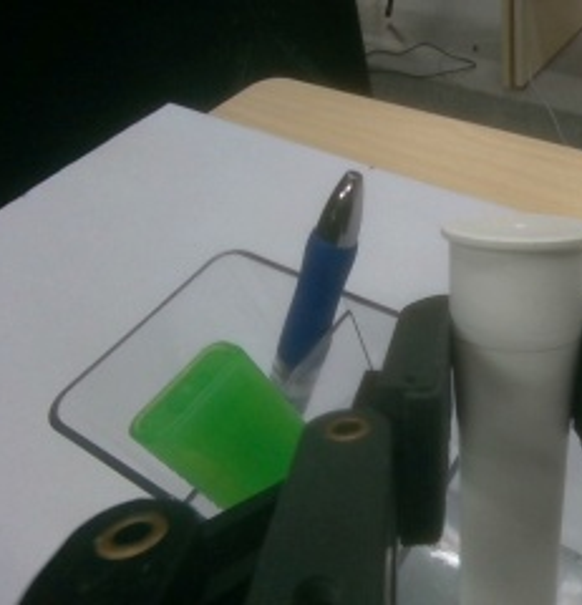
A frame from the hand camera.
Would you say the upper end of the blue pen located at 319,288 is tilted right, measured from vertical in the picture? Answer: Yes.
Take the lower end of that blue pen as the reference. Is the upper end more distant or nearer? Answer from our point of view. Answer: Nearer.
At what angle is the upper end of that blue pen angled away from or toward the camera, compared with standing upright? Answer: 3 deg away from the camera.
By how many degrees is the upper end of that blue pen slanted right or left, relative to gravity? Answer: 31 deg right.
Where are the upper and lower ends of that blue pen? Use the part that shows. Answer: 353,171 and 284,408
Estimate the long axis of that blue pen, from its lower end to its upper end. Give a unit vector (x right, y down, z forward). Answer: [0.20, -0.79, -0.58]
